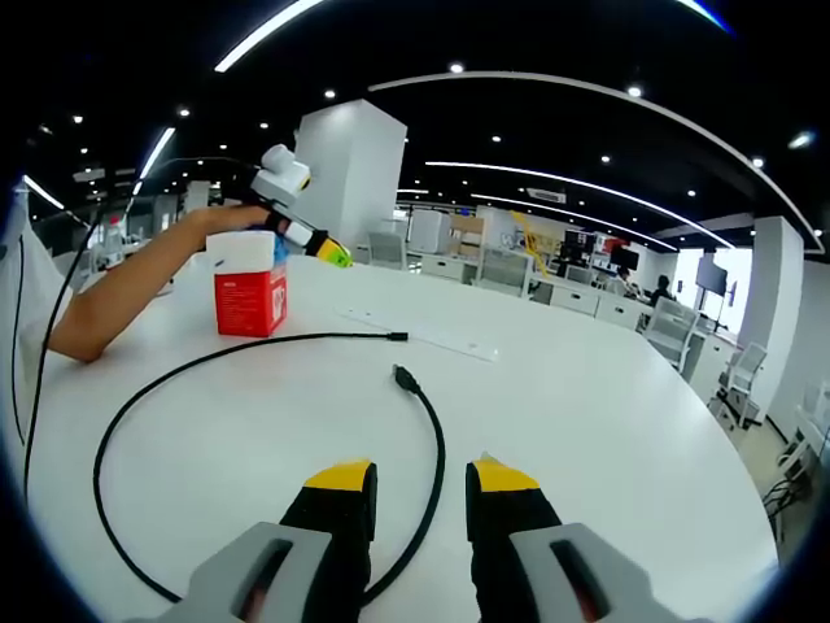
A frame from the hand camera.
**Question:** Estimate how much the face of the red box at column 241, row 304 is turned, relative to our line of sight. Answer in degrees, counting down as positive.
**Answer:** 19

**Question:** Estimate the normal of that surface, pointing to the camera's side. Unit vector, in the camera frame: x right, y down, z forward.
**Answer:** [0.32, 0.33, -0.89]

